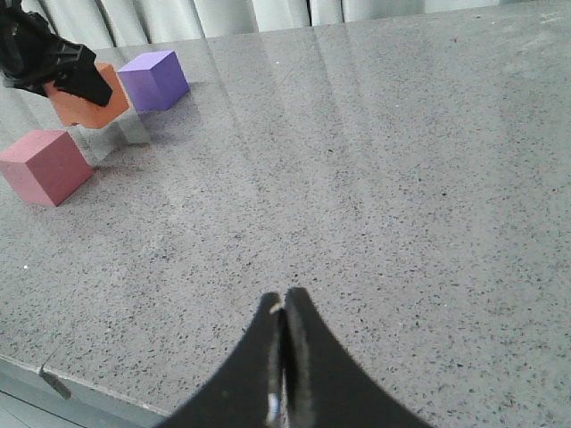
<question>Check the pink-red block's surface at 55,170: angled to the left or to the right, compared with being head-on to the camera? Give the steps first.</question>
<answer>Normal (right, down, forward): [0.86, 0.18, -0.48]
Result: right</answer>
